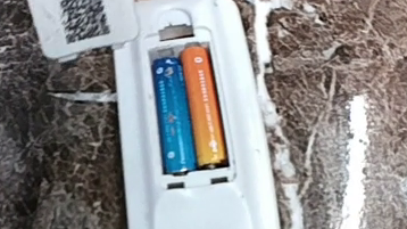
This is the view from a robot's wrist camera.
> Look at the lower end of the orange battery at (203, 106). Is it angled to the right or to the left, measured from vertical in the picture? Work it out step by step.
Ends: lower (213, 166); upper (192, 46)
Result: right
